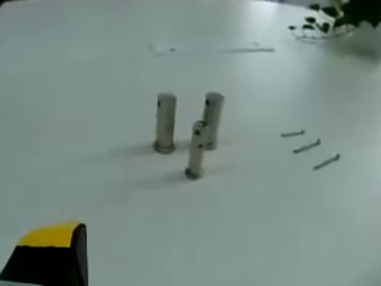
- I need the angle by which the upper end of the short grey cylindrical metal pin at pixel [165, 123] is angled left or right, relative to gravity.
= 0°.
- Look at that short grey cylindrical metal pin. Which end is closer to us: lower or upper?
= The upper end.
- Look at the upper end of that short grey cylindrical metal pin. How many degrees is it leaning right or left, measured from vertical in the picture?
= 3° right.
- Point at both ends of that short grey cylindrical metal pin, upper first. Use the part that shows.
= [167, 93] and [164, 153]
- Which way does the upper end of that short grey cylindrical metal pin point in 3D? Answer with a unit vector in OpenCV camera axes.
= (0.09, -0.78, -0.62)
